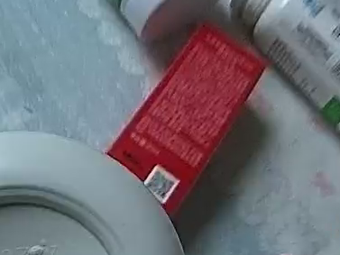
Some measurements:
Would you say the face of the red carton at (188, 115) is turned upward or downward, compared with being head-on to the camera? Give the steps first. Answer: Normal (right, down, forward): [0.29, -0.38, -0.88]
Result: Upward
